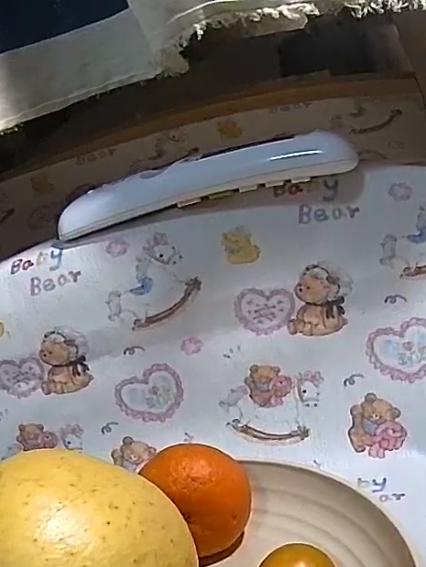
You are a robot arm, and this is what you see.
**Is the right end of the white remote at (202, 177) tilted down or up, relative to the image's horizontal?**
up

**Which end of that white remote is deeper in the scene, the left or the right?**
the left end

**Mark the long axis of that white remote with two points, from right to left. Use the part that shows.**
(355, 148) and (54, 227)

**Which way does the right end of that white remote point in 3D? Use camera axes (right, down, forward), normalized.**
x=0.94, y=-0.22, z=-0.26

